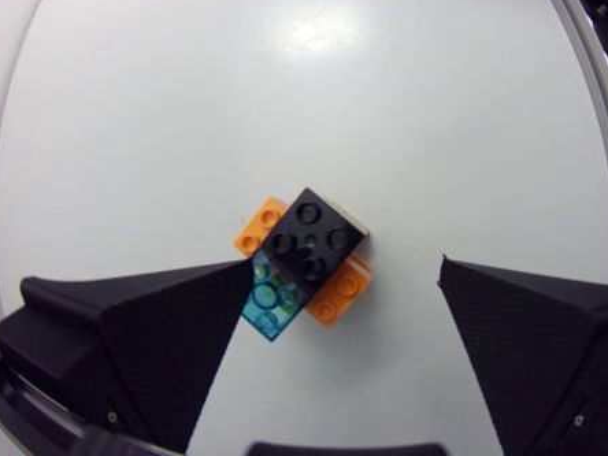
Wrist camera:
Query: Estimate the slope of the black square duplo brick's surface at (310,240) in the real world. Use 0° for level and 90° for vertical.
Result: 6 deg.
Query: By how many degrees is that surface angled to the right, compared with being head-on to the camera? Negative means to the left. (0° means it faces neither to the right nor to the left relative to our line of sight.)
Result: -6
